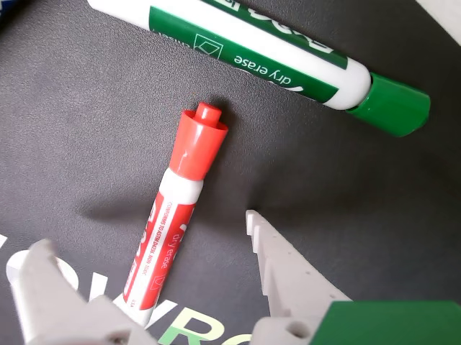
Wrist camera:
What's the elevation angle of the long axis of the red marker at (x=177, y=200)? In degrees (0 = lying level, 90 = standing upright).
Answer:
1 degree
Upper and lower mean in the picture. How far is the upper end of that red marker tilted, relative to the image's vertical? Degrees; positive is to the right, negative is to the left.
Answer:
20
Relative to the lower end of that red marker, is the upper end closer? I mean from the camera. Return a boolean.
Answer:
true
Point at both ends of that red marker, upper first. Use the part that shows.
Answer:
(x=212, y=106) and (x=131, y=323)
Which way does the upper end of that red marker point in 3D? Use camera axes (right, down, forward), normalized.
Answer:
(0.40, -0.88, -0.28)
